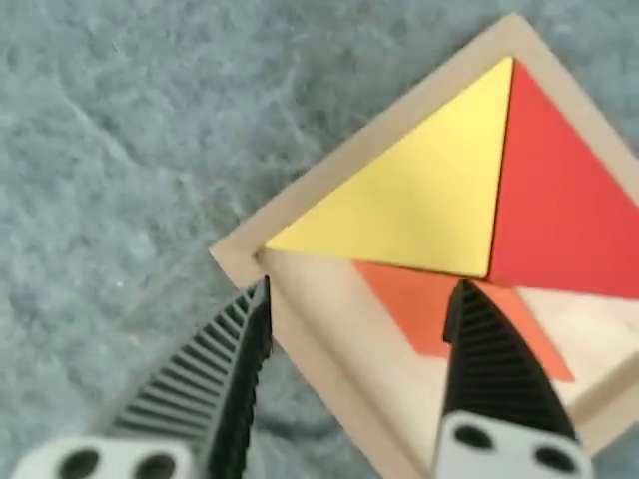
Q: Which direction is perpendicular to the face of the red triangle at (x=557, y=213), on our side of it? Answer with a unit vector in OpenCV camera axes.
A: x=-0.01, y=0.03, z=-1.00
